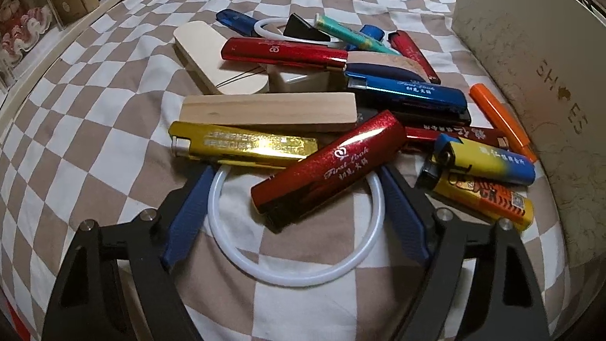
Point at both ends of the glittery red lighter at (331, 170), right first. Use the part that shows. (400, 121) and (259, 214)
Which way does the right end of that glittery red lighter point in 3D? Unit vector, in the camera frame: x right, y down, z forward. (0.84, -0.53, 0.08)
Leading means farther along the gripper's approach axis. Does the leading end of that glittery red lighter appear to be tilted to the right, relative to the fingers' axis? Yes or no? Yes
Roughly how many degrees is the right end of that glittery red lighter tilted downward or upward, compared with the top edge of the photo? Up by 34 degrees
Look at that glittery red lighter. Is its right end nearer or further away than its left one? Further away
